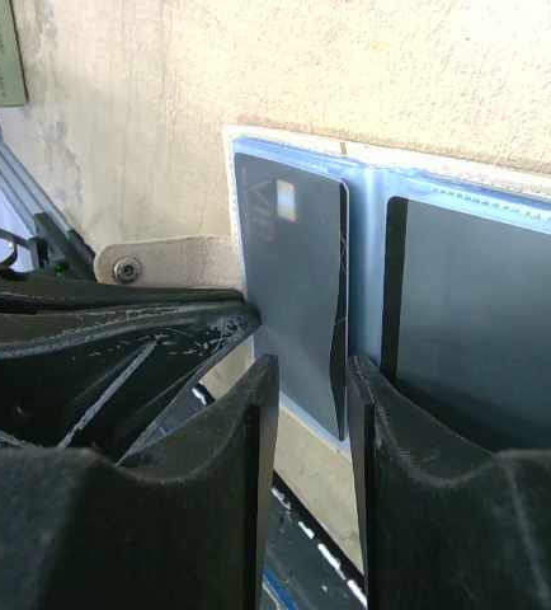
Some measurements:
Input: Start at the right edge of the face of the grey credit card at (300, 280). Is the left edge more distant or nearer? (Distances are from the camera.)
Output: more distant
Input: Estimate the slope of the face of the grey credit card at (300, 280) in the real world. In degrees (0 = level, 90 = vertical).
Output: 1 deg
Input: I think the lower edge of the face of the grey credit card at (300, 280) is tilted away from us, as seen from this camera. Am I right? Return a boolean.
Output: true
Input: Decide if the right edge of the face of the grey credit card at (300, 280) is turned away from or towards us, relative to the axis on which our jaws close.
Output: towards us
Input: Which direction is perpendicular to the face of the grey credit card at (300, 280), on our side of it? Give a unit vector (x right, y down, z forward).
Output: [-0.81, 0.28, -0.51]
